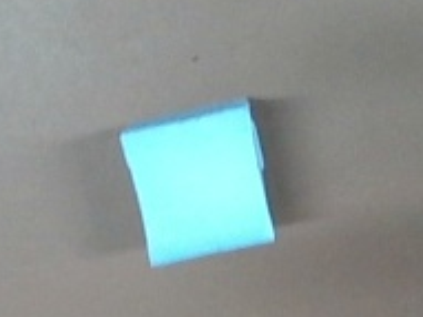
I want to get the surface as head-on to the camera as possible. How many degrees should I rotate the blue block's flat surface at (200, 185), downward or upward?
turn it 8° up
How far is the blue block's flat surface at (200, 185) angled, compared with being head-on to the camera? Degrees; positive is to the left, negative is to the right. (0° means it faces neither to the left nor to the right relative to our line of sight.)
1
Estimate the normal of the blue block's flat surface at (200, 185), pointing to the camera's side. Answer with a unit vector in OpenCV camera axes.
x=0.00, y=0.12, z=-0.99
